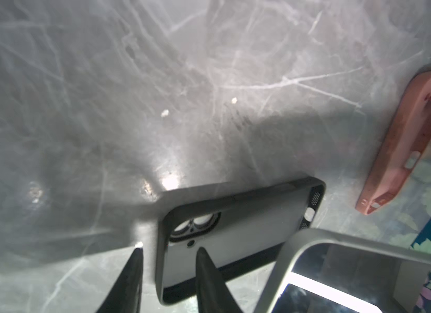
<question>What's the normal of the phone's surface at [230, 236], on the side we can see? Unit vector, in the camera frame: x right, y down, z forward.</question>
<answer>(0.56, 0.38, -0.73)</answer>
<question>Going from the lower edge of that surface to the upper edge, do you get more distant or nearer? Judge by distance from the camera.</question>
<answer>Nearer</answer>
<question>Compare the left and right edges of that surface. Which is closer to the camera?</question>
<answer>The left edge</answer>
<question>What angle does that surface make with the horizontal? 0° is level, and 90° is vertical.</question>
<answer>0 degrees</answer>
